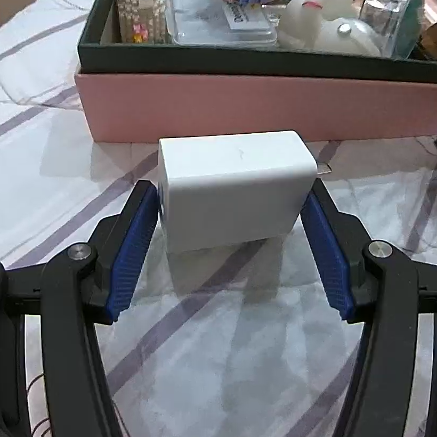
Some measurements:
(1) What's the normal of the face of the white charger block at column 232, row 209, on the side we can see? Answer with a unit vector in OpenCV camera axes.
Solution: [0.21, 0.82, -0.53]
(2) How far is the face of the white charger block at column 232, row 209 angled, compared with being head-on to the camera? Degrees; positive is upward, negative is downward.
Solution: -56
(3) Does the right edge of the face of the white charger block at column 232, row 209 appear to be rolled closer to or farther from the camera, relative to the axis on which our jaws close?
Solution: Farther from the camera.
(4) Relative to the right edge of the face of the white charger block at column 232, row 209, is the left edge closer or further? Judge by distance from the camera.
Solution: Closer.
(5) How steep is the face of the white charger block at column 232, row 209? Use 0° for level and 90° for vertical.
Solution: 79 degrees.
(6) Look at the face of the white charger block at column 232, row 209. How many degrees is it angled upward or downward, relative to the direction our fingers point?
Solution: Downward by 22 degrees.
